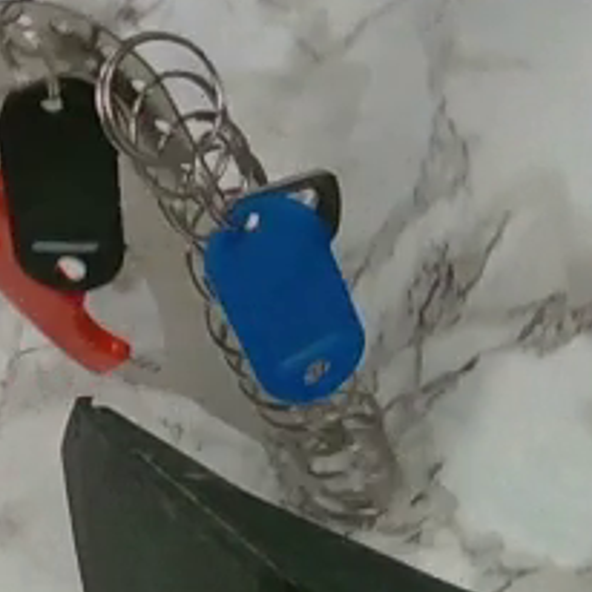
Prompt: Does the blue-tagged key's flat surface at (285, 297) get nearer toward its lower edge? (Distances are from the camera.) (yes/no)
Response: no

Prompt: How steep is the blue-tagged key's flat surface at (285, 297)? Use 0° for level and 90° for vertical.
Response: 60 deg

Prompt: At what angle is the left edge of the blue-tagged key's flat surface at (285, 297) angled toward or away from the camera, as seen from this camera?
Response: 20 deg toward the camera

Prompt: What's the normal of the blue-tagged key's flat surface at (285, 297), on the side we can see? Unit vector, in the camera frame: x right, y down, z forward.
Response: [0.31, 0.42, -0.85]

